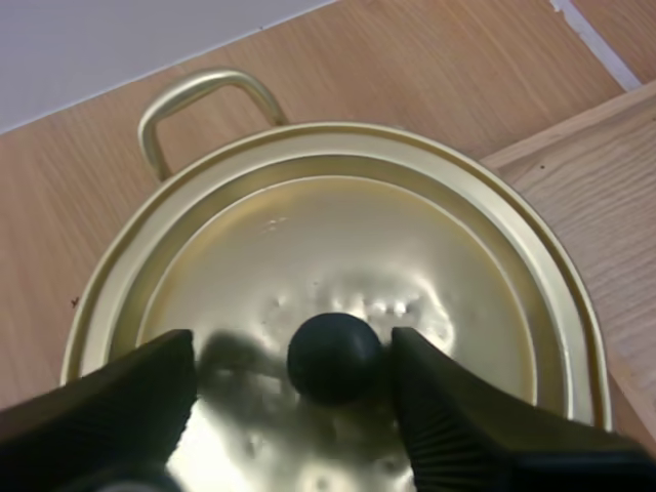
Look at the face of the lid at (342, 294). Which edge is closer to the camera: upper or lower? Lower
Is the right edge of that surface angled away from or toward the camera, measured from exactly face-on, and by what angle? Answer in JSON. {"direction": "away", "degrees": 2}
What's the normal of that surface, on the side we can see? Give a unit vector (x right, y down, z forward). (0.01, -0.32, -0.95)
